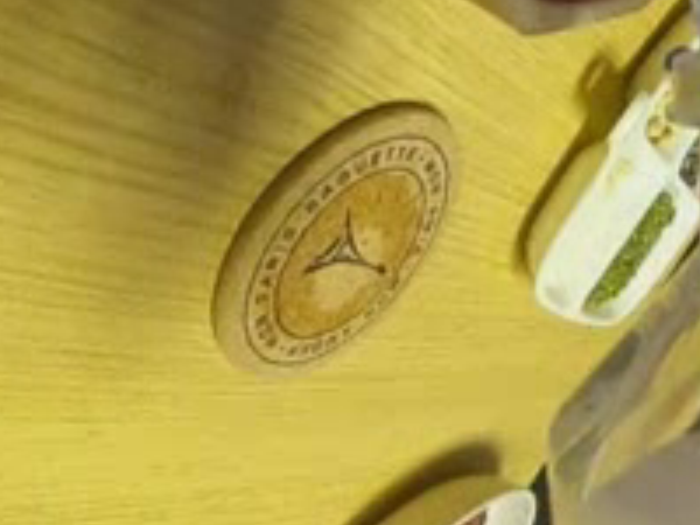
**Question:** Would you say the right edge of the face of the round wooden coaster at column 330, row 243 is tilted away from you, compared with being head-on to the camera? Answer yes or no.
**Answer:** Yes

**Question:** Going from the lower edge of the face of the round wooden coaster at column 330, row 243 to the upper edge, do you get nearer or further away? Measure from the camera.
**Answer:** Nearer

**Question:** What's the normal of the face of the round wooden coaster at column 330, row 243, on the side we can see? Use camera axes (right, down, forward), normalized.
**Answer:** [0.72, 0.47, -0.51]

